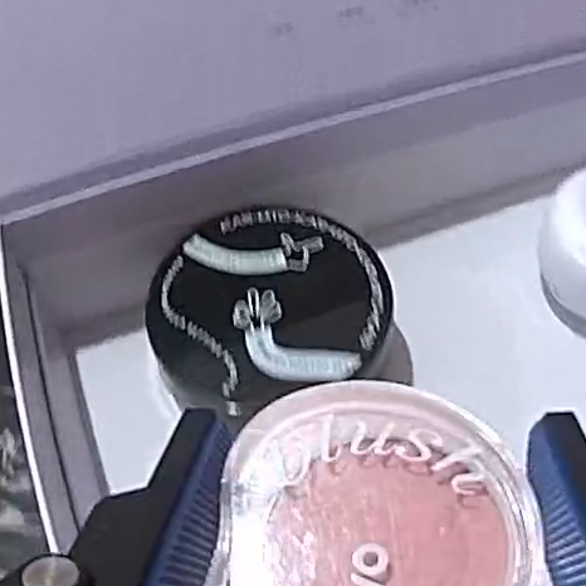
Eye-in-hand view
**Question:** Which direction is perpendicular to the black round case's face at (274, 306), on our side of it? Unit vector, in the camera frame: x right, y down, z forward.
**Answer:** [-0.04, -0.56, -0.83]

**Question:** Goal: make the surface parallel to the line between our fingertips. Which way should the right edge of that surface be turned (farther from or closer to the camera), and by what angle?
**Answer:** turn it 2 degrees closer to the camera

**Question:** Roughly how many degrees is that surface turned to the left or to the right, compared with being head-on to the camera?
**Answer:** 4 degrees left

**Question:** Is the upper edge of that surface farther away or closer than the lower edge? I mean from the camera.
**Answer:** farther away

